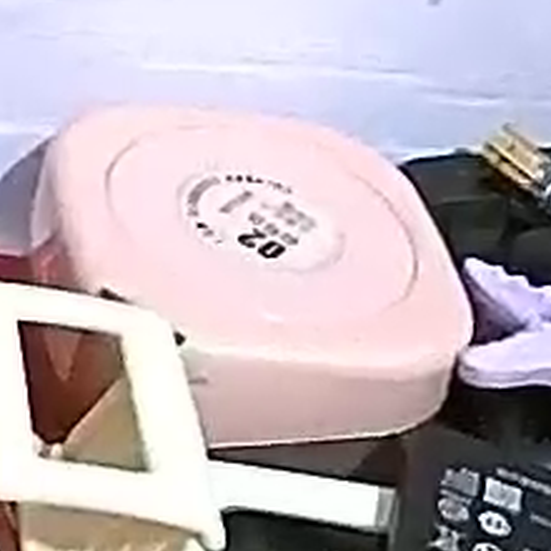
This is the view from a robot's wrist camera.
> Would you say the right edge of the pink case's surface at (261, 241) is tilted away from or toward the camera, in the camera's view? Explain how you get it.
Normal (right, down, forward): x=0.29, y=-0.74, z=-0.60
Result: Away
